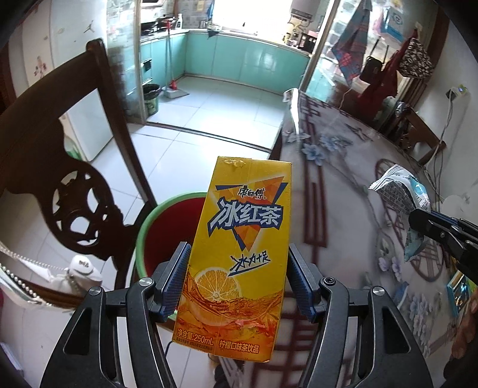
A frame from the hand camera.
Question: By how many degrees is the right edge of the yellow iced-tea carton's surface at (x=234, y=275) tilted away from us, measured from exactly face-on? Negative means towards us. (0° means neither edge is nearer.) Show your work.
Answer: Normal (right, down, forward): x=-0.06, y=-0.52, z=-0.85
Result: -4

